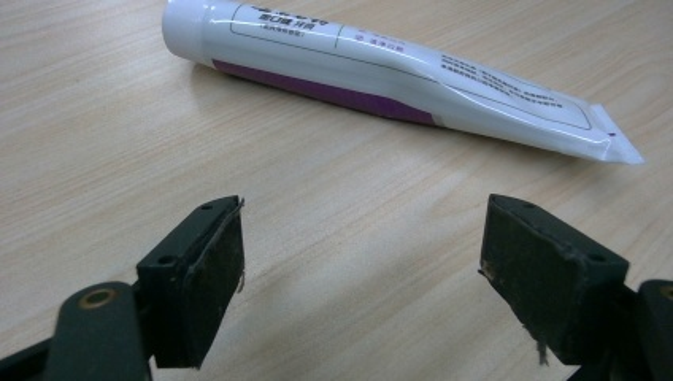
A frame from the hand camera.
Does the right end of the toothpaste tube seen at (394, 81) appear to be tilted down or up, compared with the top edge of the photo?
Down.

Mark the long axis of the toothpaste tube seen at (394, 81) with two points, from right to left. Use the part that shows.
(650, 146) and (163, 24)

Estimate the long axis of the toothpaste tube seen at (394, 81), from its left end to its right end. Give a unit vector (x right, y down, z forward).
x=0.96, y=0.26, z=-0.07

